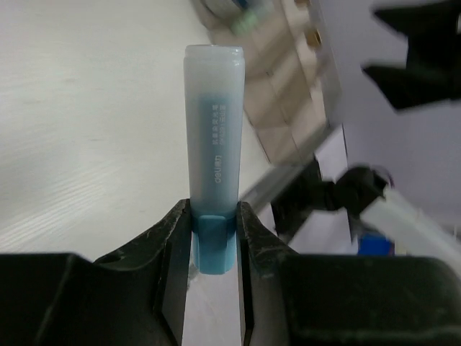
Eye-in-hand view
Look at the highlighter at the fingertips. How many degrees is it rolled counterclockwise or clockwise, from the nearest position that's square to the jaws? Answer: 0 degrees
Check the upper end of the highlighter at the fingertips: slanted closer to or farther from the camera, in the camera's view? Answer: Closer to the camera
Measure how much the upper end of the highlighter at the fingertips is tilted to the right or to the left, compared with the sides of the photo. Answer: To the left by 1 degree
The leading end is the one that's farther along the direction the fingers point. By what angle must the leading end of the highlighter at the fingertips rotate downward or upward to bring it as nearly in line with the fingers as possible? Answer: Turn it downward by 66 degrees
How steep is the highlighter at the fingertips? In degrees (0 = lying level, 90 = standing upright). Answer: 17 degrees
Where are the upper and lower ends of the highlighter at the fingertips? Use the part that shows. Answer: [211, 45] and [215, 274]
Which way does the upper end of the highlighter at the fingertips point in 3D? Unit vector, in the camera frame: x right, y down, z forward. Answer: x=0.01, y=-0.90, z=-0.44
